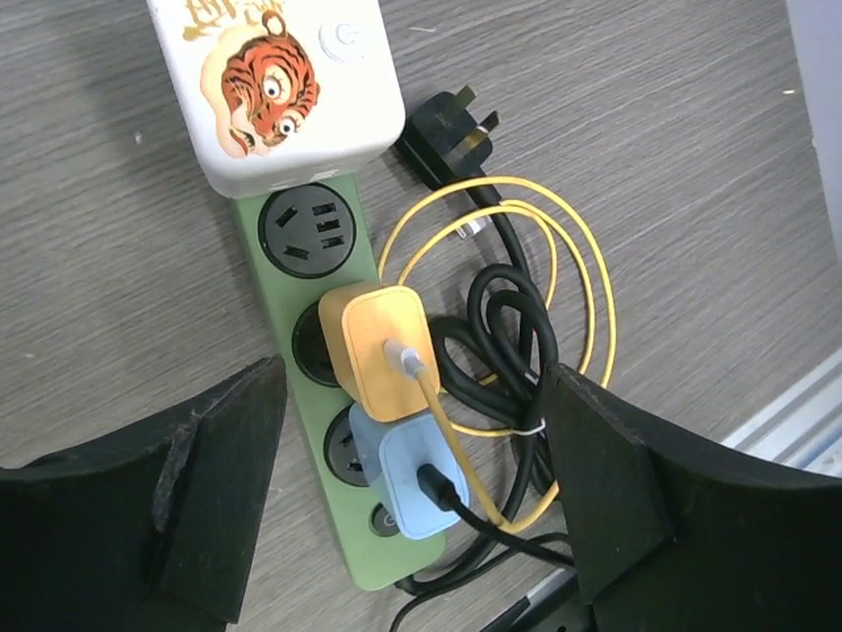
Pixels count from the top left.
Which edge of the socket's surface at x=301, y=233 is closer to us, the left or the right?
Left.
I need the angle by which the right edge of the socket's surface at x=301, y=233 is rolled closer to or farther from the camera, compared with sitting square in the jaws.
Farther by 21 degrees.
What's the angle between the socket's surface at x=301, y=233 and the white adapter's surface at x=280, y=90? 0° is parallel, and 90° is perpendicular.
2 degrees.
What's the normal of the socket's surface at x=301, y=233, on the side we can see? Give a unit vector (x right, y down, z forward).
x=0.36, y=0.13, z=-0.93
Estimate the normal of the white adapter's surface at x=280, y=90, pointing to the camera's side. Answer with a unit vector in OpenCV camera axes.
x=0.33, y=0.12, z=-0.94
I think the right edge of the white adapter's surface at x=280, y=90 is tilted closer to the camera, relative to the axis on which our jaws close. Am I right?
No.
